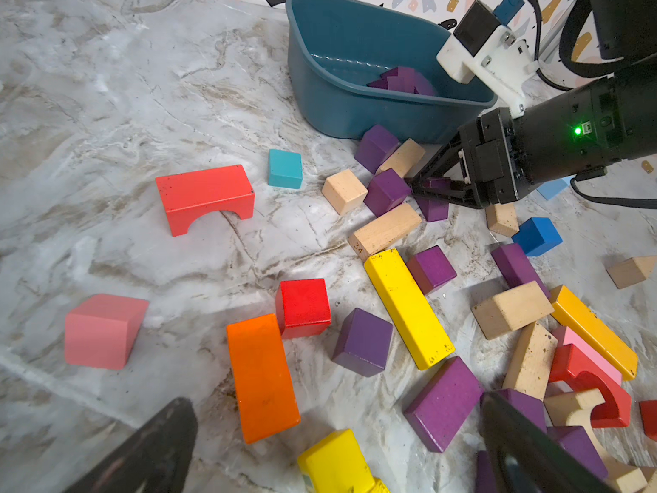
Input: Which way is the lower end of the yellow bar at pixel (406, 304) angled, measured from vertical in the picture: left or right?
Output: Right
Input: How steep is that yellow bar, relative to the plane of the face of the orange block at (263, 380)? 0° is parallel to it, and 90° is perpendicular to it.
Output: 5°
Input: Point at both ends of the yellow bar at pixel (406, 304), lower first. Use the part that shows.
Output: (441, 360) and (375, 253)
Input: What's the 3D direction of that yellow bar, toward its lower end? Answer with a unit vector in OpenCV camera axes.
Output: [0.50, 0.82, -0.28]
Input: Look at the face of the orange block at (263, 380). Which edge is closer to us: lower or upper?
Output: The lower edge
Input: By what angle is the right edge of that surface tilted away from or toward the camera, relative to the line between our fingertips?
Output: Away from the camera by 16°
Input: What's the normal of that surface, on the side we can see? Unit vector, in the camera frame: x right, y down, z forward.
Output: [0.23, -0.52, -0.82]
